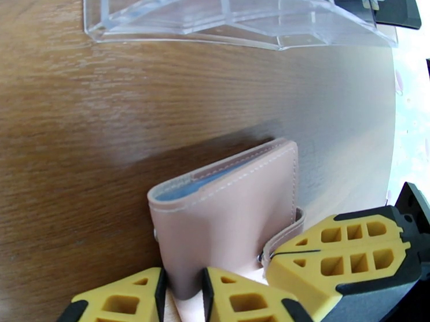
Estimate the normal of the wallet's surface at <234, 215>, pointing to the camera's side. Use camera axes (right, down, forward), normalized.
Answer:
[0.63, 0.20, -0.75]
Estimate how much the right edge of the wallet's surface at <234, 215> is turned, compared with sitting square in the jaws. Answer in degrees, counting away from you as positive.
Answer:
33
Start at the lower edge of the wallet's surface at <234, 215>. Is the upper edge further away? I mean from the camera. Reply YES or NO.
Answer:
NO
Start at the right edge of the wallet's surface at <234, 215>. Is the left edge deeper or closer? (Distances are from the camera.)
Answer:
Closer
